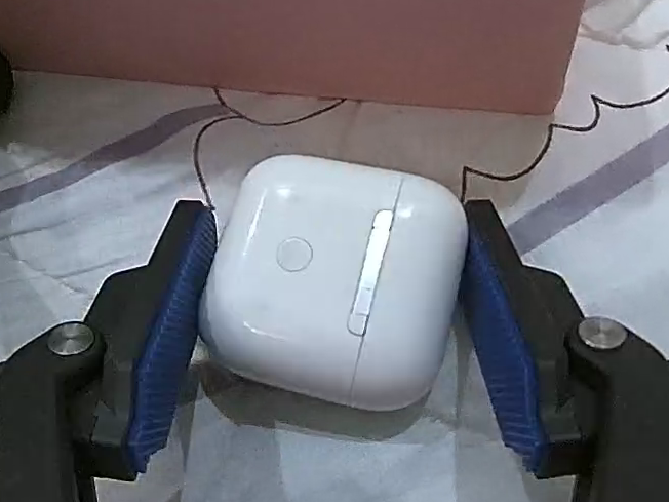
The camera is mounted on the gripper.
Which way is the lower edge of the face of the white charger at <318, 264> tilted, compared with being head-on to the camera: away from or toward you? Toward
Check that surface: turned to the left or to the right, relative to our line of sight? Left
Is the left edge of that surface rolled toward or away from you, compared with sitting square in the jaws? Away
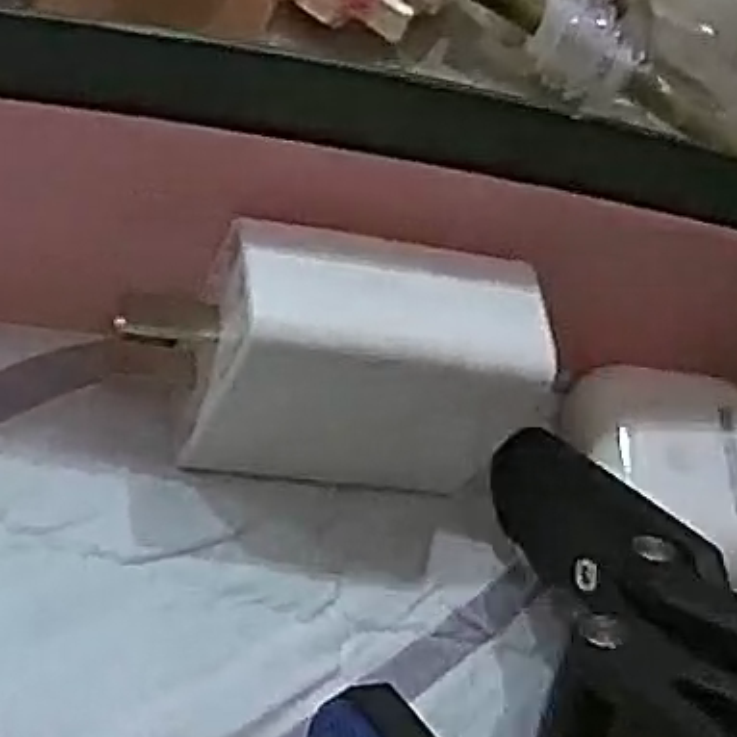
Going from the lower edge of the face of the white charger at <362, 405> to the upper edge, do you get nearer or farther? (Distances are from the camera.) Nearer
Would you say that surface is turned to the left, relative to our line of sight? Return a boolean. False
